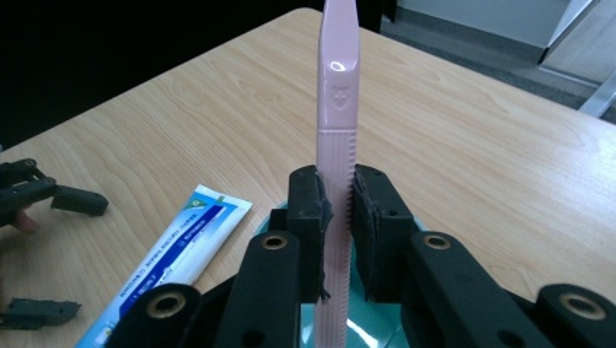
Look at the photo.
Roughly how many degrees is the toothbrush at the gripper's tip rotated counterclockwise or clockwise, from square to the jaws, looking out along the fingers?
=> 1° counterclockwise.
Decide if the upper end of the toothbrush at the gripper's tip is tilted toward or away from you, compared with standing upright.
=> Away from me.
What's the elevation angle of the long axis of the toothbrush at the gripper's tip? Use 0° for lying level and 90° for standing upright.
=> 52°.
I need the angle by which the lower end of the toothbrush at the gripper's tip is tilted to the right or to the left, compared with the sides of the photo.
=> 0°.
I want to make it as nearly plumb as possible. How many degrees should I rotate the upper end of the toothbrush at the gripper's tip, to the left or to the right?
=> Turn it 3° to the left.
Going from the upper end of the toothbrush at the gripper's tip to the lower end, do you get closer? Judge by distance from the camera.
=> Nope.
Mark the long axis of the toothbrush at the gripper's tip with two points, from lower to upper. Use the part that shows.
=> (x=337, y=347) and (x=340, y=0)
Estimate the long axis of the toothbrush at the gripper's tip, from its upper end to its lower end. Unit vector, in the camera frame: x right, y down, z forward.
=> [0.01, 0.97, 0.23]
